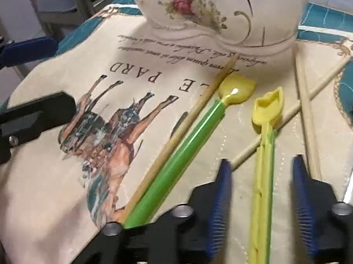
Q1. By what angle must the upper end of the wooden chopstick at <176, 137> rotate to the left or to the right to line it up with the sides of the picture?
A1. Turn it 35° left.

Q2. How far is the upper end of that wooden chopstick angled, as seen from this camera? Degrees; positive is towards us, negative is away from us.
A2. -22

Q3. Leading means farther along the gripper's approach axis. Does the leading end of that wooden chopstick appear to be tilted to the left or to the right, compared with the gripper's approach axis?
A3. Right.

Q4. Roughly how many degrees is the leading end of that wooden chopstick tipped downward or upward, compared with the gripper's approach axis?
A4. 36° up.

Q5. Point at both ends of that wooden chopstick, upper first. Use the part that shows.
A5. <238, 55> and <121, 222>

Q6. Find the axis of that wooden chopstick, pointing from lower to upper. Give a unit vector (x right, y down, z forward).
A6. x=0.56, y=-0.76, z=0.33

